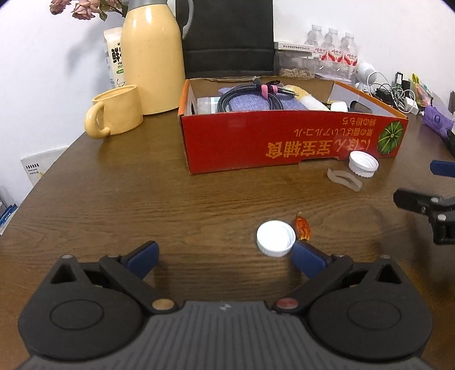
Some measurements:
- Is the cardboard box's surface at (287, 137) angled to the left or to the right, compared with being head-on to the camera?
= To the right.
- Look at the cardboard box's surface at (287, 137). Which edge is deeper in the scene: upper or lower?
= The lower edge.
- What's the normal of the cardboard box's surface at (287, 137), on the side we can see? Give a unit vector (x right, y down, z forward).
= x=0.14, y=0.65, z=-0.74
